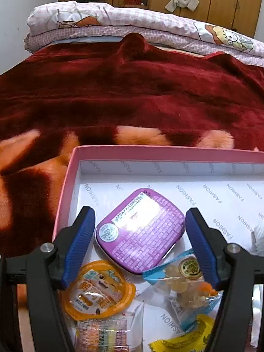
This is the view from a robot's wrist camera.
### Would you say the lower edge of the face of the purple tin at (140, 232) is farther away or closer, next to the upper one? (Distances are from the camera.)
closer

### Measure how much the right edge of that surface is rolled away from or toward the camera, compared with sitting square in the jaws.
away from the camera by 4 degrees

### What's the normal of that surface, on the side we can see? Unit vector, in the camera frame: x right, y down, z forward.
[0.05, -0.59, -0.81]

